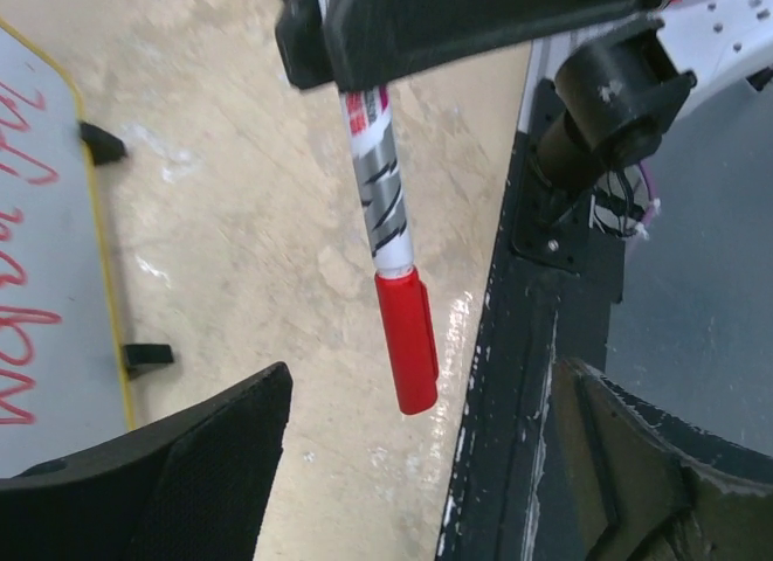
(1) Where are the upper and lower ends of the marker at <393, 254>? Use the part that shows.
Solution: <362, 89> and <424, 412>
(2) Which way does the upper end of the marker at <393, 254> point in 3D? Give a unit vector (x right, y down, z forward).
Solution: (-0.18, -0.93, -0.32)
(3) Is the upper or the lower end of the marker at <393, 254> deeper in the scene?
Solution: lower
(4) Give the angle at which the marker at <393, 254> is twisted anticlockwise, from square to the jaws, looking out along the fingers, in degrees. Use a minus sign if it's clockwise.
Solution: 10
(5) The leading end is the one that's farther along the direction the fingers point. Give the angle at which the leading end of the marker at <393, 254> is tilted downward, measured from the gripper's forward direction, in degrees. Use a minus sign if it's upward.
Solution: -62
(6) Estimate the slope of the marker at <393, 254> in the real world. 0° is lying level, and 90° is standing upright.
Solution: 35 degrees
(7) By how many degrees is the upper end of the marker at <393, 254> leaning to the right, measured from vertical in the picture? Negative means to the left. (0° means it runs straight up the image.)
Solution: -11
